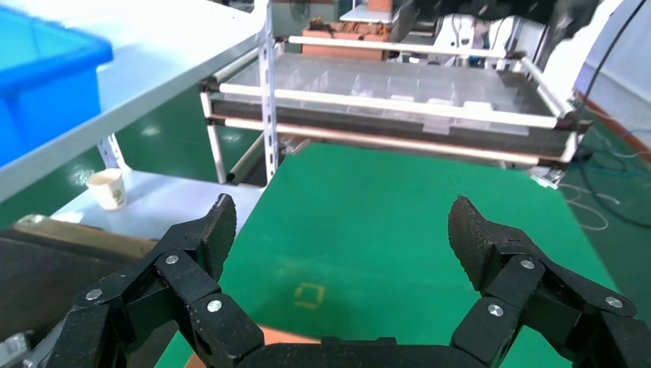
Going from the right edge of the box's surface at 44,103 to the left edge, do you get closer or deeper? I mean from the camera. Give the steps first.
Normal (right, down, forward): (0.92, 0.38, 0.03)
Result: Closer
